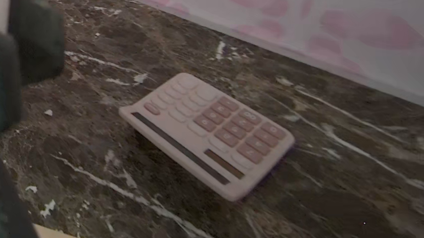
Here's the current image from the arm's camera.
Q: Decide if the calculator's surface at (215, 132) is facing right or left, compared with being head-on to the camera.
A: right
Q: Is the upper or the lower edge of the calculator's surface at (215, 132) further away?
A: the upper edge
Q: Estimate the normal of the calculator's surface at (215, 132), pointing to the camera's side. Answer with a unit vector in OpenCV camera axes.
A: x=0.27, y=-0.71, z=-0.65
